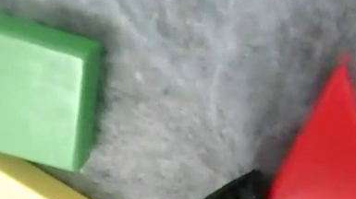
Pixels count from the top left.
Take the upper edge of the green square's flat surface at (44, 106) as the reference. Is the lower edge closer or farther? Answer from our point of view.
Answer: farther
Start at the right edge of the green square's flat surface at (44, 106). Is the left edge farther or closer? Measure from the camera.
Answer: farther
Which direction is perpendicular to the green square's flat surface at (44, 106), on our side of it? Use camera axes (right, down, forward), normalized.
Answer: (-0.27, 0.43, -0.86)
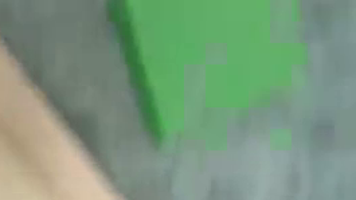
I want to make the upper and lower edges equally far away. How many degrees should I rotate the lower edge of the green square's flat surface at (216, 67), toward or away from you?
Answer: turn it toward me by 6°
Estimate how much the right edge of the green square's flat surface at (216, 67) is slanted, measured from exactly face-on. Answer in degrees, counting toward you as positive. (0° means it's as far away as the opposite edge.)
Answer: -29
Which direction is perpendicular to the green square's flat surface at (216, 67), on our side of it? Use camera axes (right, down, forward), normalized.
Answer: (0.44, 0.13, -0.89)
